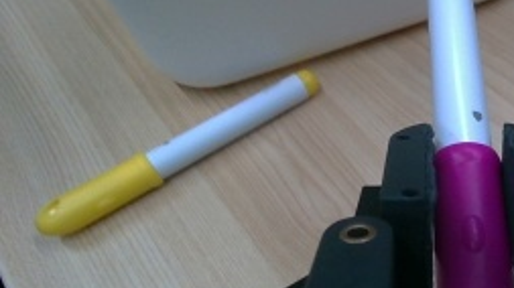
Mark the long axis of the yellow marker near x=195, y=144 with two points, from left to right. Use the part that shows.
x=38, y=231 and x=316, y=77
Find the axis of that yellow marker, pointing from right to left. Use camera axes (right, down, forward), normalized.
x=-0.84, y=0.53, z=-0.15
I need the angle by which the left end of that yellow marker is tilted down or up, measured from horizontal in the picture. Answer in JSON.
{"direction": "down", "degrees": 29}
